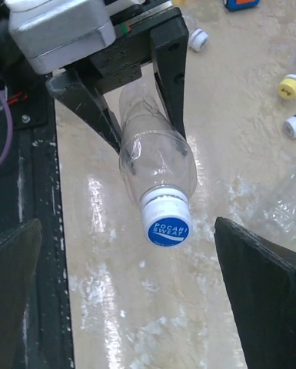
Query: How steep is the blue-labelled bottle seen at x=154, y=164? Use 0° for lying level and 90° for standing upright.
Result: 19 degrees
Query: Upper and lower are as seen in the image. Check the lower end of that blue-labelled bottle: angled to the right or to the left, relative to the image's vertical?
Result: to the right
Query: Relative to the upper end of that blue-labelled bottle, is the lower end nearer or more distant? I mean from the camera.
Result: nearer
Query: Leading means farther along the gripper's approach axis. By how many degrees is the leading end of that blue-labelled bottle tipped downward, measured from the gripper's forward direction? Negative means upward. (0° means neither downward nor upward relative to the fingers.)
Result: -1
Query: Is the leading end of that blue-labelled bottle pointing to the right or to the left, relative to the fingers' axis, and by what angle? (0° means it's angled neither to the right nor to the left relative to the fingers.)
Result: 7 degrees to the left
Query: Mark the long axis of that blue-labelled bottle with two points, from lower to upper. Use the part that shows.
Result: x=174, y=245 and x=133, y=80
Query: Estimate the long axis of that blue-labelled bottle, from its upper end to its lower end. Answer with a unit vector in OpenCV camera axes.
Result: x=0.17, y=0.76, z=-0.63
